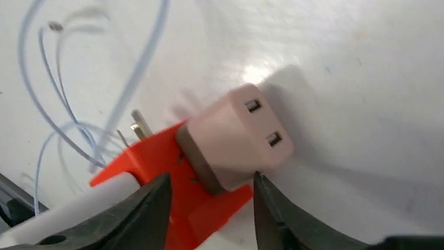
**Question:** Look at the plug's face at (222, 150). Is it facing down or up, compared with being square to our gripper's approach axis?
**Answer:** up

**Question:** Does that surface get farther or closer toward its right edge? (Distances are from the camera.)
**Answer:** closer

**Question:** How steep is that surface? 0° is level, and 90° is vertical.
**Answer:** 2°

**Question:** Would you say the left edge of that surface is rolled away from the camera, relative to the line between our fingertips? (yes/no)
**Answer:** yes

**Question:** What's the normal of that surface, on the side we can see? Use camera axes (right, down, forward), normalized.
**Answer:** x=-0.55, y=0.30, z=-0.78

